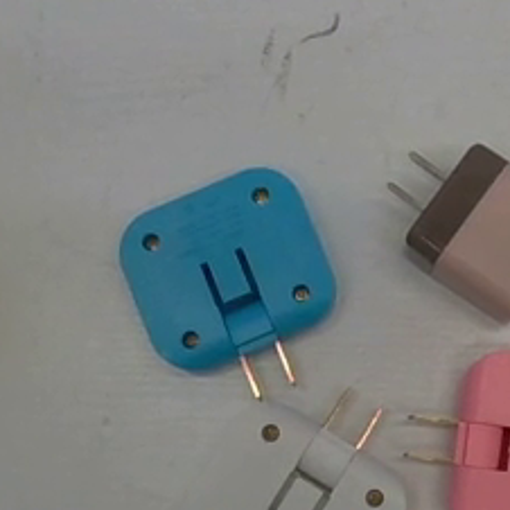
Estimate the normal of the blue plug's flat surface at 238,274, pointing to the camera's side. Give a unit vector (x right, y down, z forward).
(-0.14, -0.19, -0.97)

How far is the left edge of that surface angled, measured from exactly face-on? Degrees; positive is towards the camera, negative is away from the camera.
-10

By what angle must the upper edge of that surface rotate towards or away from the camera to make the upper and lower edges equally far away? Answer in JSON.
{"turn": "towards", "degrees": 10}

